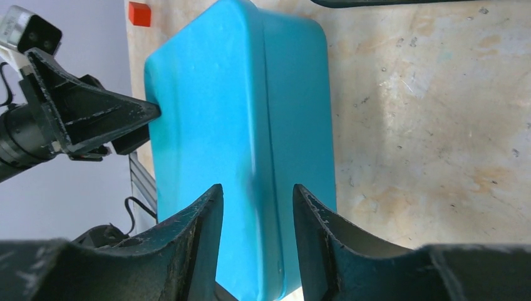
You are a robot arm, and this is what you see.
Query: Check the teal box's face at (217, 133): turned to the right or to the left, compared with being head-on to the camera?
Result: left
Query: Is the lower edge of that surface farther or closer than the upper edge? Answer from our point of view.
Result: farther
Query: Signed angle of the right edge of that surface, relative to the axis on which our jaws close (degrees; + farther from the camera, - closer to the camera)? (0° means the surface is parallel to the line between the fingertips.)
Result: -51
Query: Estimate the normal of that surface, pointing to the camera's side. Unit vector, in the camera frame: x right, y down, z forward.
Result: [-0.78, 0.12, -0.62]
